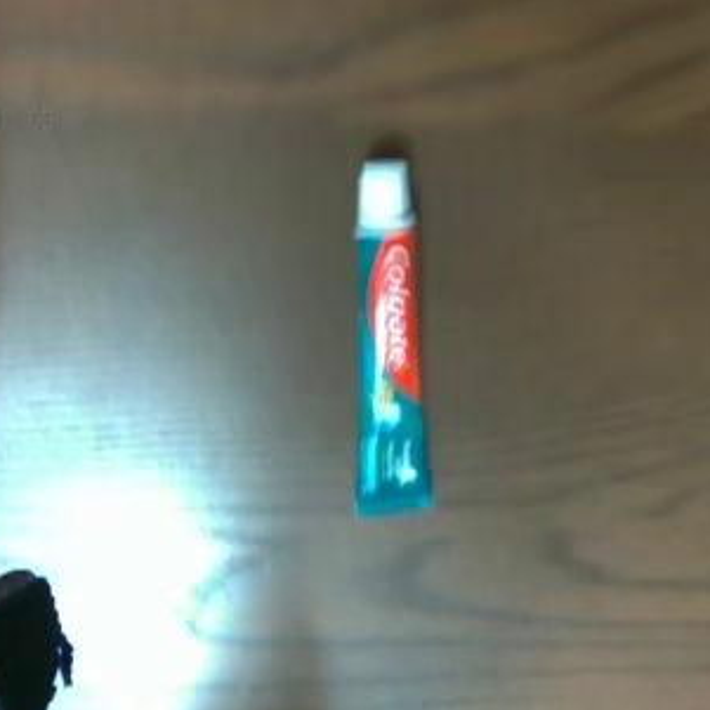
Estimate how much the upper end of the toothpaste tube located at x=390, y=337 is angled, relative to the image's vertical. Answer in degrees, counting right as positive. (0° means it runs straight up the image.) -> -2
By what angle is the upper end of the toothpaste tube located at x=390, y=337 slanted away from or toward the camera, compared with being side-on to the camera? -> 21 degrees toward the camera
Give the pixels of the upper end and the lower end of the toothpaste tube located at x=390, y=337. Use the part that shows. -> x=384, y=159 and x=396, y=514
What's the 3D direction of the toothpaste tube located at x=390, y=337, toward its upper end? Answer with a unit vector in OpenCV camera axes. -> [-0.05, -0.93, -0.36]
